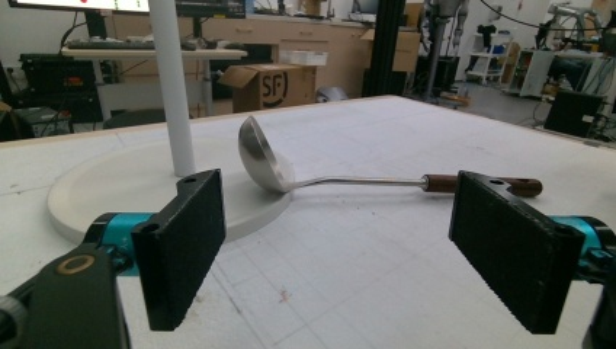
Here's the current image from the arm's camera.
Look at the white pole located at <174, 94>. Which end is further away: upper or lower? Lower
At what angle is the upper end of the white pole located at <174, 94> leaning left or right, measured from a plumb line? 1° left
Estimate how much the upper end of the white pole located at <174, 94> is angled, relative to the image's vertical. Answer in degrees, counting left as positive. 8
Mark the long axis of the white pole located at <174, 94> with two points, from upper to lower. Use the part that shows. <161, 0> and <185, 176>
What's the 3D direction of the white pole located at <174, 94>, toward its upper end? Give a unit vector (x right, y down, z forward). x=0.04, y=-0.91, z=-0.42
